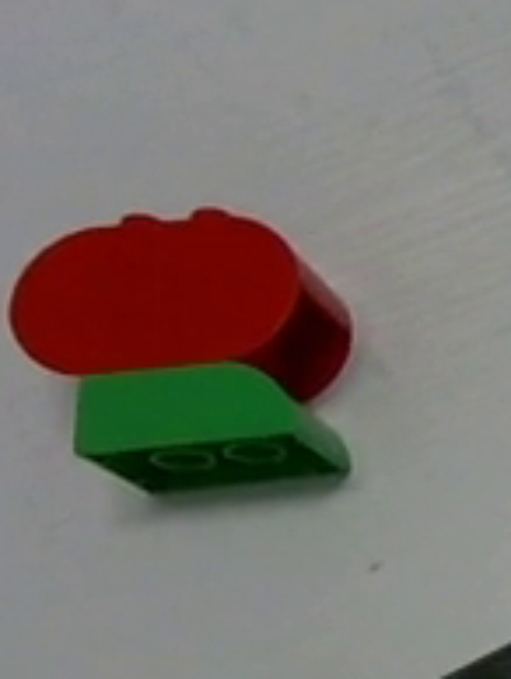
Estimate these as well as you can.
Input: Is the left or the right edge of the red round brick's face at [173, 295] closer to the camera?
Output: The right edge
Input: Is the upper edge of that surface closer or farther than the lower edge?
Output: Farther
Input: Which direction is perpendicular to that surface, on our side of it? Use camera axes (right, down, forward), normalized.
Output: x=-0.41, y=-0.37, z=-0.84
